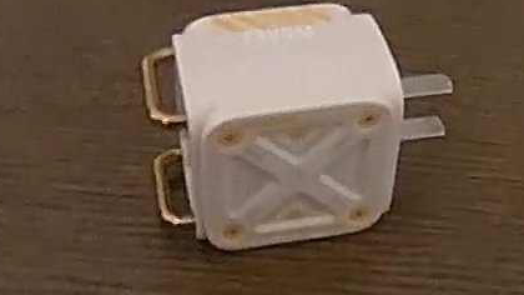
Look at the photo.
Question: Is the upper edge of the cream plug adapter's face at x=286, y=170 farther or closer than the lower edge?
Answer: Closer.

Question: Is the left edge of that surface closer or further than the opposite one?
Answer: Closer.

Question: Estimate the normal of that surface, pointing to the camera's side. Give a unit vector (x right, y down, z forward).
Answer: [0.18, 0.69, -0.70]

